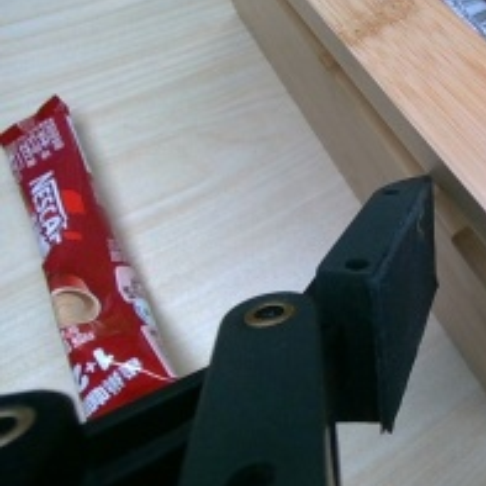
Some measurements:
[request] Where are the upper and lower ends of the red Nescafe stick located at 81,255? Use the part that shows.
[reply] 26,100 and 132,401
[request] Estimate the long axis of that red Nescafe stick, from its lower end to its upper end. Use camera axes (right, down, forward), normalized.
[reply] (-0.35, -0.68, 0.64)
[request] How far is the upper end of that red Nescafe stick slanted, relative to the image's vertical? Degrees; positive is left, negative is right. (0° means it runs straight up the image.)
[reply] 19
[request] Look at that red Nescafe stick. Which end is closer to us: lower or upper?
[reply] Lower.
